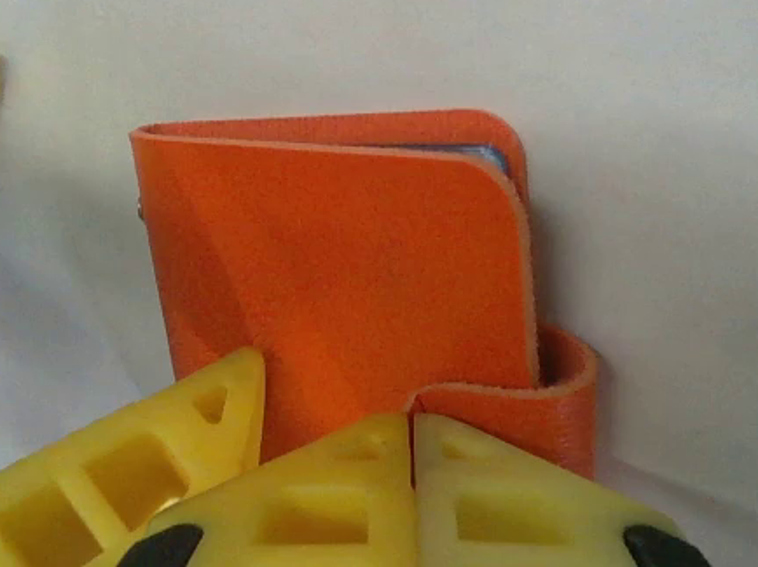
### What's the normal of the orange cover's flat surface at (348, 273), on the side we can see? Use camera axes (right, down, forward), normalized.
[-0.58, 0.36, -0.73]

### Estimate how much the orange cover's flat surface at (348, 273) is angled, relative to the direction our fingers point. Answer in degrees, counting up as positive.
8

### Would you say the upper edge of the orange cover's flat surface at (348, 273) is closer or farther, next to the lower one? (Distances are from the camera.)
Closer.

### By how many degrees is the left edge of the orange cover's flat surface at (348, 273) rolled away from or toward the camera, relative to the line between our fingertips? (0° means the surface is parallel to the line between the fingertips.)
33 deg away.

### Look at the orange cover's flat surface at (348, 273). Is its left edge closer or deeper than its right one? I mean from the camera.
Deeper.

